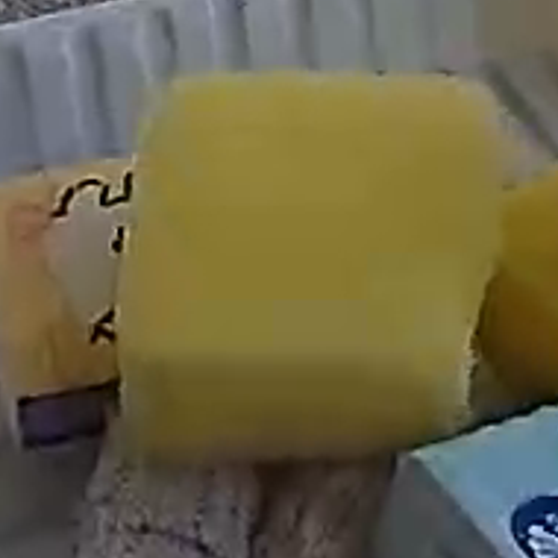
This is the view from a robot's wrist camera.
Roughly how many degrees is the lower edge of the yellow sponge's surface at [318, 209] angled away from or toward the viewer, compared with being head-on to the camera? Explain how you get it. Normal (right, down, forward): (0.08, -0.61, -0.79)
Result: Toward by 40 degrees
